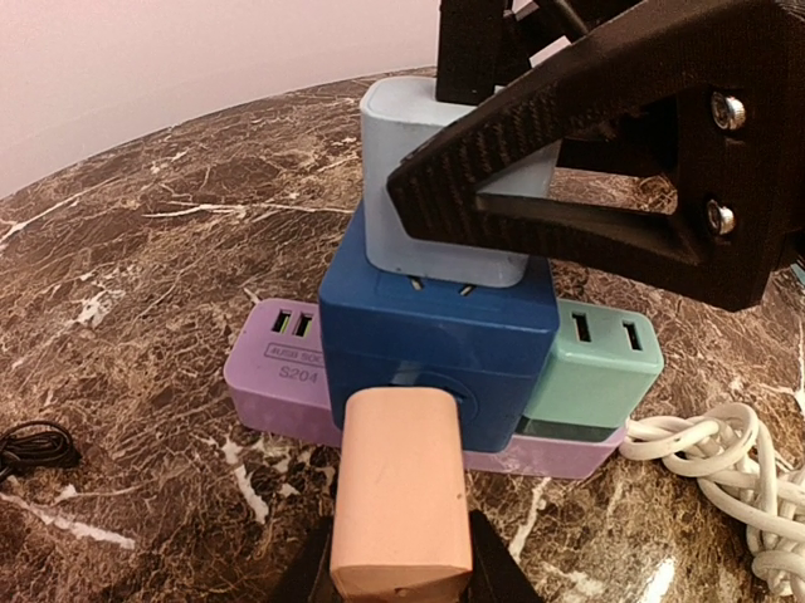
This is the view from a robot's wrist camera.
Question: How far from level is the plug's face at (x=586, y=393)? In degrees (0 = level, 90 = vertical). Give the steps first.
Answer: Normal (right, down, forward): (-0.17, 0.64, -0.75)
Up: (0.09, -0.71, -0.70)
Result: 87°

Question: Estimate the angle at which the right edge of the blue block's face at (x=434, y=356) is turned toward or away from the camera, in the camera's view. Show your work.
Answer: Normal (right, down, forward): (-0.15, 0.60, -0.78)
Result: toward the camera by 8°

